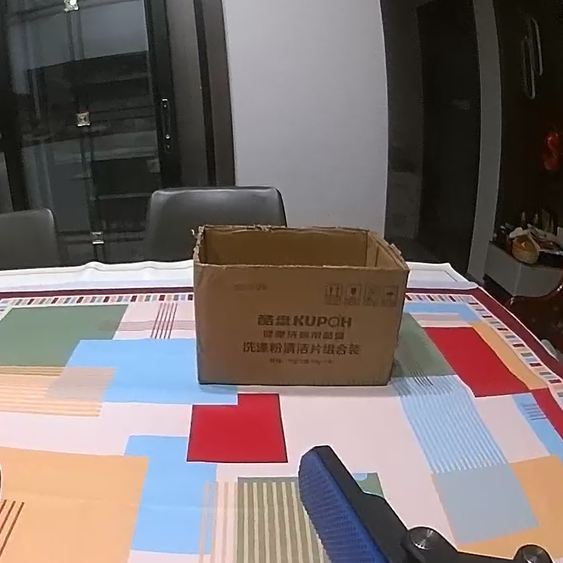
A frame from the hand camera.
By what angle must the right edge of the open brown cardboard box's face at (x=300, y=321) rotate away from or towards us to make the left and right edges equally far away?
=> Turn it 7° towards us
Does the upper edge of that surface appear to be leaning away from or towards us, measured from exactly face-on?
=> Towards
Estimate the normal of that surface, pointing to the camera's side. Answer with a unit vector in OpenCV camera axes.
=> (0.08, 0.40, -0.91)
